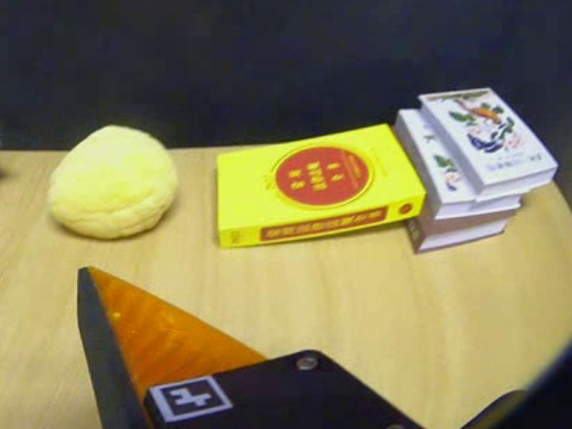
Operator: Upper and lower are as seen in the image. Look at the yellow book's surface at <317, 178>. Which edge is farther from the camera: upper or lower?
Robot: The upper edge.
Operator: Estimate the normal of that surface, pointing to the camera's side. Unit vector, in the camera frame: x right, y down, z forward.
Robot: (0.00, -0.67, -0.74)
